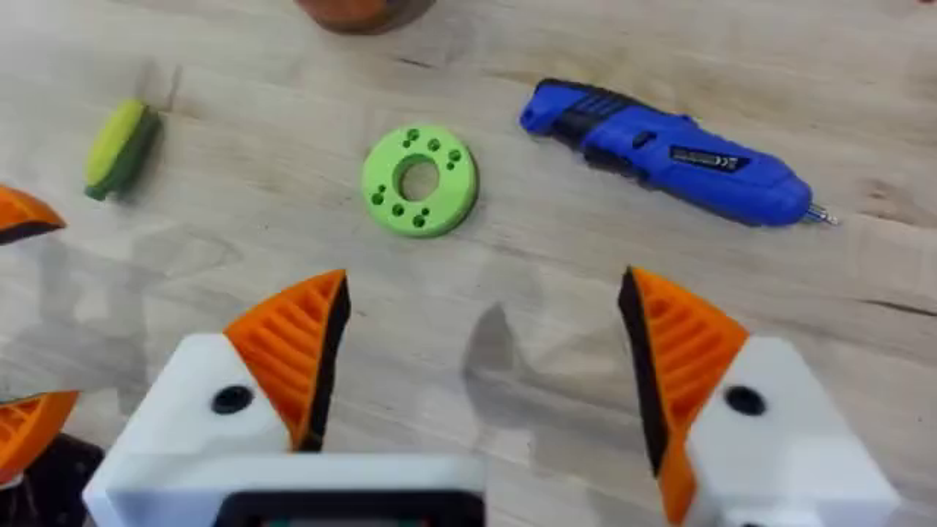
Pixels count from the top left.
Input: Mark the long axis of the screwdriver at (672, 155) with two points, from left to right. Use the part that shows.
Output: (528, 96) and (837, 223)
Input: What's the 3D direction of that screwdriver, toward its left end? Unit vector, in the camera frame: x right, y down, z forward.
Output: (-0.86, -0.44, 0.26)
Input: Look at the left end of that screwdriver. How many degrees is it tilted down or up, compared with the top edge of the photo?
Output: 22° up
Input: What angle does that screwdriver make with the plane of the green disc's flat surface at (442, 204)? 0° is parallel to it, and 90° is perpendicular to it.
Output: 3°
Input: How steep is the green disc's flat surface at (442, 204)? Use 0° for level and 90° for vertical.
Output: 1°
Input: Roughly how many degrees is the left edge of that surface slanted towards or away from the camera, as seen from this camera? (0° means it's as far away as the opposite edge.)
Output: 13° away
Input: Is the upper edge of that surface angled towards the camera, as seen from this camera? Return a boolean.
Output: false
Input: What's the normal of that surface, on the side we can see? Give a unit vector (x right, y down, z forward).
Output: (-0.18, -0.12, -0.98)
